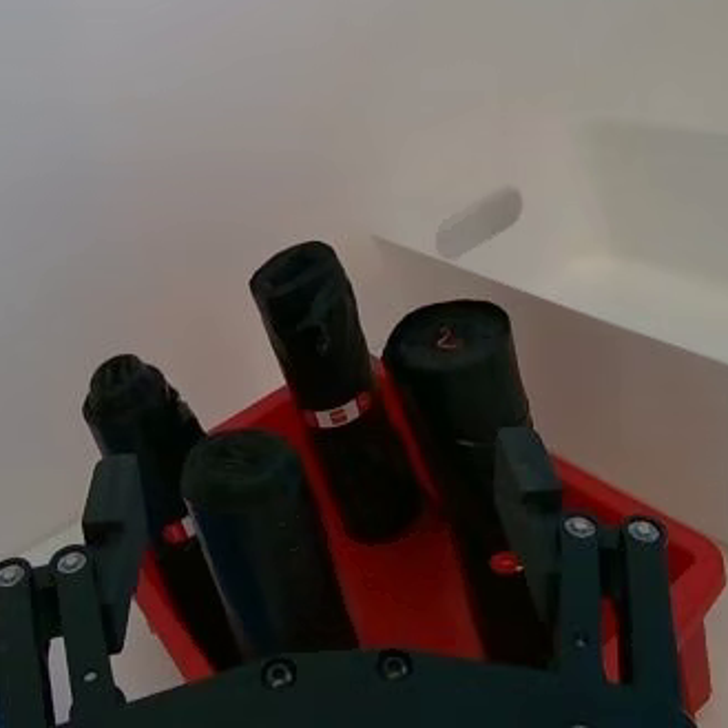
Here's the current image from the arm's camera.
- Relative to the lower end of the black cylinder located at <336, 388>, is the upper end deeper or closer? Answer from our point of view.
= Closer
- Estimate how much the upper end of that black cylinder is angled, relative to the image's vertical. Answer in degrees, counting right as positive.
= -22
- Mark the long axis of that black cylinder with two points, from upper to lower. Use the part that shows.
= <282, 251> and <395, 536>
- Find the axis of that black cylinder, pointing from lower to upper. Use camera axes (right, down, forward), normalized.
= (-0.29, -0.77, -0.56)
